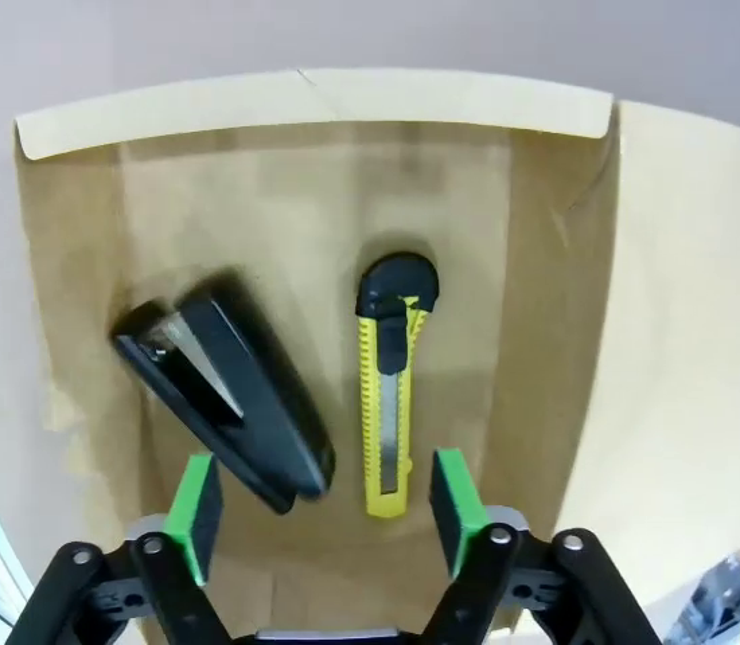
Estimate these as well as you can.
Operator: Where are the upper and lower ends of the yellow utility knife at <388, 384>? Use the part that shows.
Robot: <388, 252> and <384, 517>
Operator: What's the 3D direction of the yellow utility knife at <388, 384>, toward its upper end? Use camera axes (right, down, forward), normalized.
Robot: [-0.01, -0.91, -0.40]
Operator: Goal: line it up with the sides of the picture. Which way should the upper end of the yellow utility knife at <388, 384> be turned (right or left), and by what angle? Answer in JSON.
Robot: {"turn": "left", "degrees": 1}
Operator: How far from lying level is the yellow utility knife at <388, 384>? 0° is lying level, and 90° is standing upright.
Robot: 5°
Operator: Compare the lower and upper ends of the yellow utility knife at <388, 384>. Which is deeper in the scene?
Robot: The lower end
